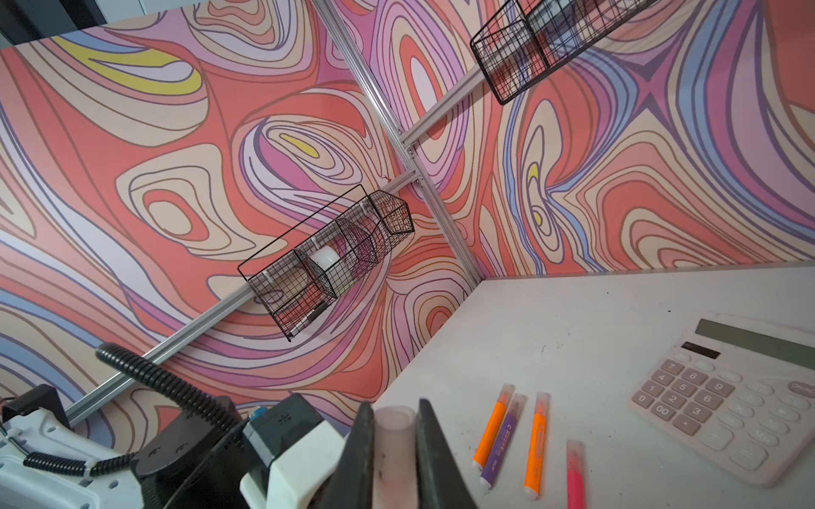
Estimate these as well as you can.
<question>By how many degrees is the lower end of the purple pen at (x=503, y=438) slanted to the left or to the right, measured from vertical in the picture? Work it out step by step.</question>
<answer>Ends: lower (x=484, y=487); upper (x=521, y=393)
Result: 21 degrees left</answer>
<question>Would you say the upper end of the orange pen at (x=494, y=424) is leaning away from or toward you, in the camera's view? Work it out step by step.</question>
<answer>Ends: upper (x=510, y=383); lower (x=476, y=468)
Axis, lower to upper (right, down, forward): [0.56, -0.48, 0.68]
Result: Away</answer>
